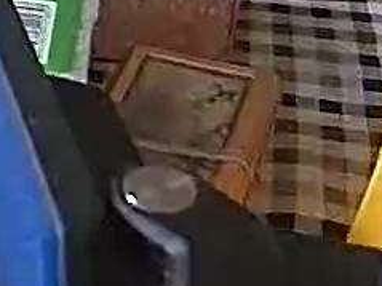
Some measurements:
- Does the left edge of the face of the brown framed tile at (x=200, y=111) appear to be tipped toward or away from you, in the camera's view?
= Toward
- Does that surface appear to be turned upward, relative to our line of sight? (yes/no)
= Yes
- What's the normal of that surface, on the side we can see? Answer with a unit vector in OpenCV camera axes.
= [0.16, -0.76, -0.62]
